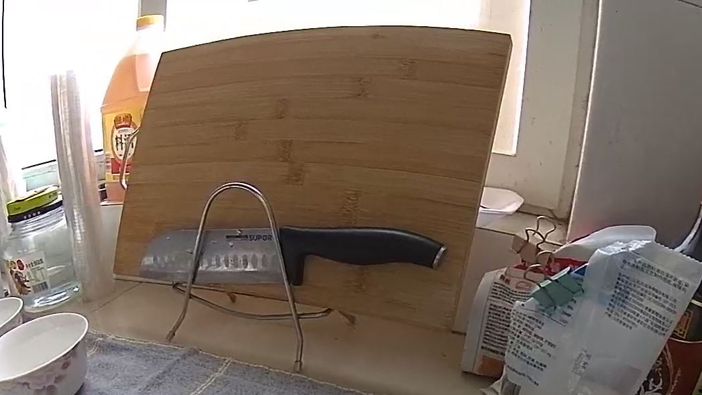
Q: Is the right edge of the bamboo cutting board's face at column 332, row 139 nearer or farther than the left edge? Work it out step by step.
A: Normal (right, down, forward): x=-0.38, y=-0.21, z=-0.90
Result: nearer
